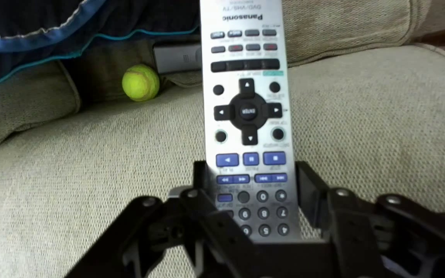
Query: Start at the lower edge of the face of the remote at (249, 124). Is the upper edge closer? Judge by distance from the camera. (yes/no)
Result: no
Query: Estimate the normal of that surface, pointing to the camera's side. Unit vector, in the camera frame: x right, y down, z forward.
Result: (0.02, -0.11, -0.99)
